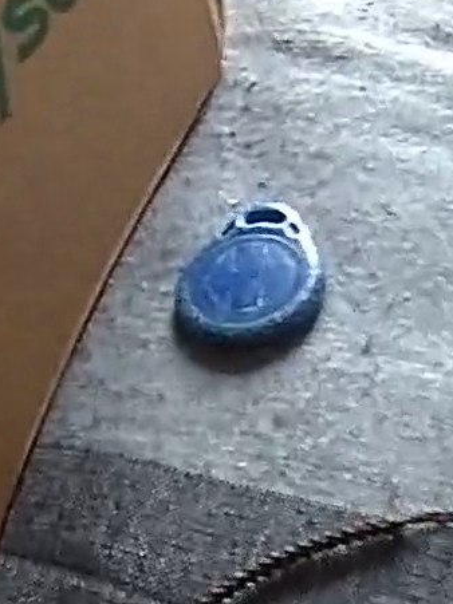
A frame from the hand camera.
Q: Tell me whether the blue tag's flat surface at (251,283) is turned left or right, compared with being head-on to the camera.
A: left
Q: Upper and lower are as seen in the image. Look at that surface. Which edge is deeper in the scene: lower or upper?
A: the upper edge
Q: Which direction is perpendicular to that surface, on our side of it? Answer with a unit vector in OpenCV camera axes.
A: x=-0.22, y=-0.59, z=-0.77
